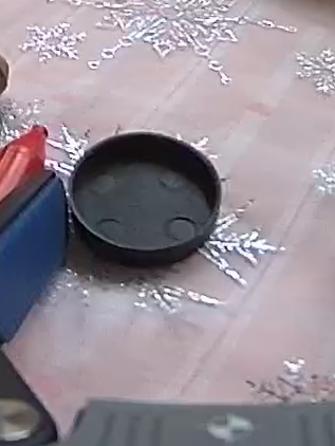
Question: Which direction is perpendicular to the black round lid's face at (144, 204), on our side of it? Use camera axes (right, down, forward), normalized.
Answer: (0.08, -0.64, -0.76)

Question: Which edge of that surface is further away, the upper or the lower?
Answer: upper

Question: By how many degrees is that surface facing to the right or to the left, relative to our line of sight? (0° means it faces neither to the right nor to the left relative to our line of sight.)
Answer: 4° right

